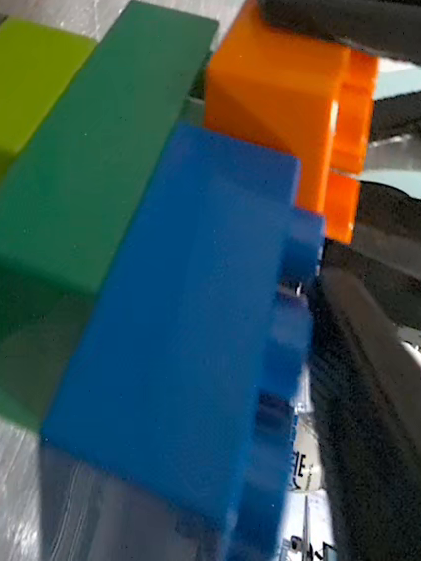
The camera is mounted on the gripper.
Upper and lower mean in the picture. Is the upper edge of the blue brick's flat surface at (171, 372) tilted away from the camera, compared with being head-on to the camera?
Yes

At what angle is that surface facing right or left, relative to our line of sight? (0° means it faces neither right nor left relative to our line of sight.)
11 degrees right

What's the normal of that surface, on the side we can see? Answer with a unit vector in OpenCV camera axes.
x=0.20, y=-0.58, z=-0.79

